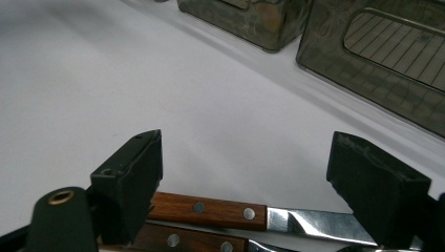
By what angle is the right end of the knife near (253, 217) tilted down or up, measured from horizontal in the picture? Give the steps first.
Ends: right (374, 232); left (150, 204)
Result: Down by 7 degrees

